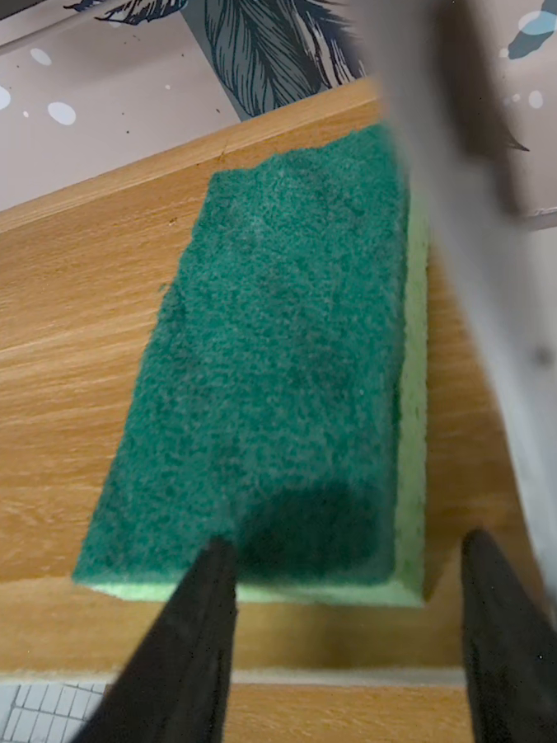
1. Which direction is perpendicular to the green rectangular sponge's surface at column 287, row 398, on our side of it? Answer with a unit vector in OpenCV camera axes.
(-0.48, -0.45, -0.75)
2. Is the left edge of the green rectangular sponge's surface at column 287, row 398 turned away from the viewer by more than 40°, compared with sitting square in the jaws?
No.
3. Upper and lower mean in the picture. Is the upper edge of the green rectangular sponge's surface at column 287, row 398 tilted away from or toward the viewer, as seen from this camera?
Away from the viewer.
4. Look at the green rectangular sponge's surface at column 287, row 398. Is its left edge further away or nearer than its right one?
Further away.
